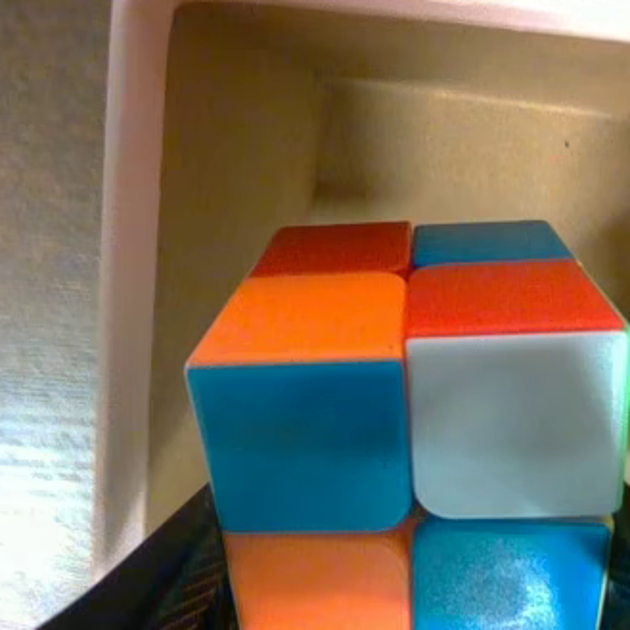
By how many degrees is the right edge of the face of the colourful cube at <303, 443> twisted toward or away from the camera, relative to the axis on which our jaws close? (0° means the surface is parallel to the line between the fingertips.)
toward the camera by 3°
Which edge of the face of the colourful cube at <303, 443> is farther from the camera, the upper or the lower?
the lower edge
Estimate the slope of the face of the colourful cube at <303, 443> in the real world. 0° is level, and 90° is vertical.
9°
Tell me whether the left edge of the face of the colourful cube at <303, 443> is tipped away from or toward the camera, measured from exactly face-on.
away from the camera
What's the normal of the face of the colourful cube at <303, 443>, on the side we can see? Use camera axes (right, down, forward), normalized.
x=-0.16, y=0.36, z=-0.92
